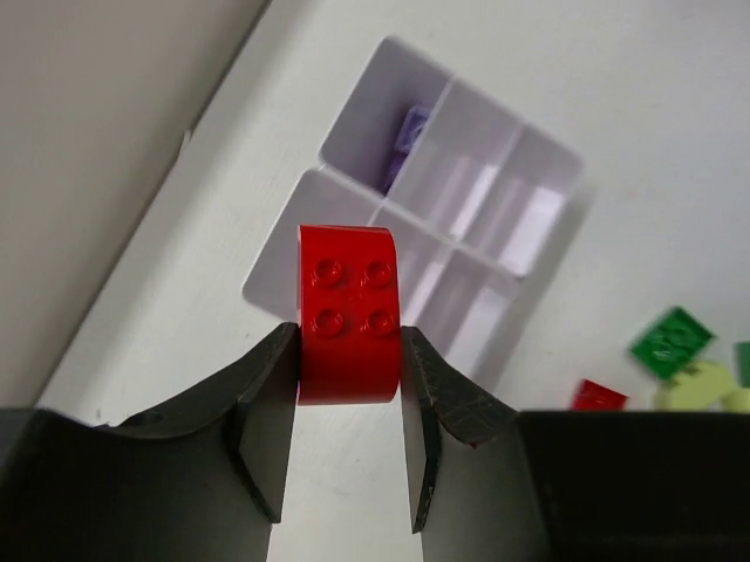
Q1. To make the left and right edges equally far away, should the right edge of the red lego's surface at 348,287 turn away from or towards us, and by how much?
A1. turn it 7° towards us

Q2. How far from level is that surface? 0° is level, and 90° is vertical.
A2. 24°

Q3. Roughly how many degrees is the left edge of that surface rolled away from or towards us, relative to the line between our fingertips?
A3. 9° towards us

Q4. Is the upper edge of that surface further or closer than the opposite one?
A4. further

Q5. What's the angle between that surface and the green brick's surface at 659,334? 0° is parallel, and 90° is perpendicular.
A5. 25°

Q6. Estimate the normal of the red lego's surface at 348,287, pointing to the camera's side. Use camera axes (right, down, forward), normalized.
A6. x=0.16, y=-0.30, z=-0.94

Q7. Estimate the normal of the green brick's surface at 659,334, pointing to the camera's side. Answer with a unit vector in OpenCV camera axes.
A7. x=-0.26, y=-0.21, z=-0.94

